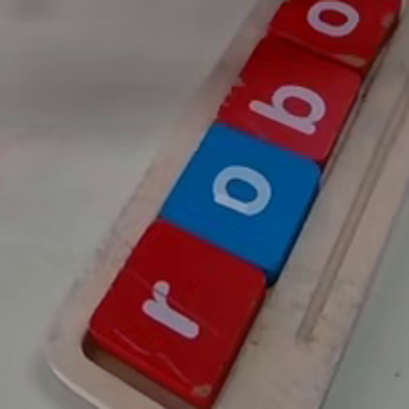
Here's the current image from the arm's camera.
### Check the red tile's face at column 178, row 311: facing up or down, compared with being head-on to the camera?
up

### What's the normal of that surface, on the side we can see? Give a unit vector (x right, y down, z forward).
[-0.10, -0.49, -0.87]

